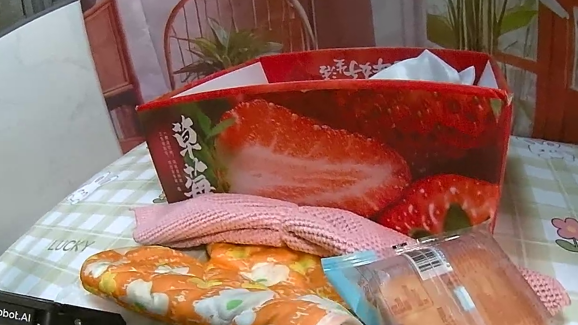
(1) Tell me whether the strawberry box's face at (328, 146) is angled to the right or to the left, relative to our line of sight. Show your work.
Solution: Normal (right, down, forward): (-0.46, 0.42, -0.78)
Result: left
